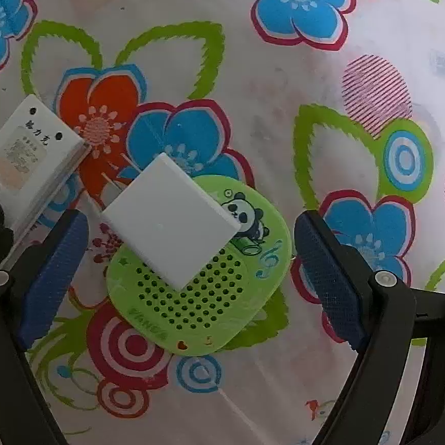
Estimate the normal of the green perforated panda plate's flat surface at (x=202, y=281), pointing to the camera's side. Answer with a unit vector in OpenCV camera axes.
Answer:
[0.07, 0.01, -1.00]
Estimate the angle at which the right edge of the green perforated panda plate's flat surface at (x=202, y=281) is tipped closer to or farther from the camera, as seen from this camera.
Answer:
0 degrees
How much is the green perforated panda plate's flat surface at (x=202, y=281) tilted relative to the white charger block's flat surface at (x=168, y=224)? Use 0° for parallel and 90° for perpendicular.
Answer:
0 degrees
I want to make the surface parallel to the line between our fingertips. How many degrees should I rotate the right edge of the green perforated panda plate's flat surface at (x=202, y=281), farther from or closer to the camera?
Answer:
turn it 2 degrees farther from the camera
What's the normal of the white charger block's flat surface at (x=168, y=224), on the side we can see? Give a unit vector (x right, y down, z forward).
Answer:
[0.07, 0.02, -1.00]
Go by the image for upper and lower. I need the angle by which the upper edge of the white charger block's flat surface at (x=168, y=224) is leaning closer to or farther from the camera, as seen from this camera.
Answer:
1 degree closer
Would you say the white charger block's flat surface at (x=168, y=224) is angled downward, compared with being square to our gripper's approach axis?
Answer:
no
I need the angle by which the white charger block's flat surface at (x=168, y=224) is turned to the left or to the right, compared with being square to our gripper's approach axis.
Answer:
3 degrees left
